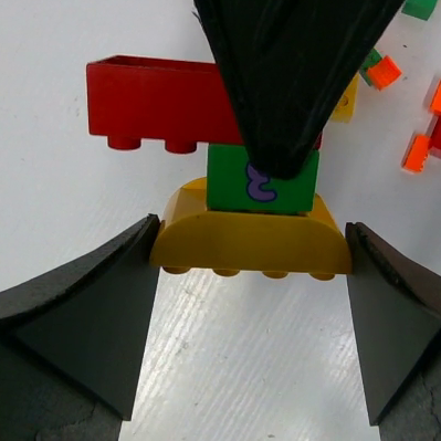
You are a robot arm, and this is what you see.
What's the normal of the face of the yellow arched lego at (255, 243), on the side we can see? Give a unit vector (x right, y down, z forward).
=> [-0.04, 0.35, -0.94]
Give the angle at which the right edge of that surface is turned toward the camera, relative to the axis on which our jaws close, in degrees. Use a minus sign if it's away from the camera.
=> -5
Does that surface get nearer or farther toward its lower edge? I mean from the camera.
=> farther
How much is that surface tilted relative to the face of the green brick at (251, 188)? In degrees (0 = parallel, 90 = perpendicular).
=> 2 degrees
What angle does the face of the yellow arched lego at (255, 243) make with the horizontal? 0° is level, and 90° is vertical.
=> 23 degrees
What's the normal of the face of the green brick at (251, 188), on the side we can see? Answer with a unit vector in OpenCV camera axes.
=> [-0.05, 0.38, -0.92]
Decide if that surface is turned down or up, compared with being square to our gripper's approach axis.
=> up
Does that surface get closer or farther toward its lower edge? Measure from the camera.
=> farther
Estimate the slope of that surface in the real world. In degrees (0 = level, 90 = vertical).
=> 25 degrees
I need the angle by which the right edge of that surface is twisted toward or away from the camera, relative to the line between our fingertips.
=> away by 4 degrees
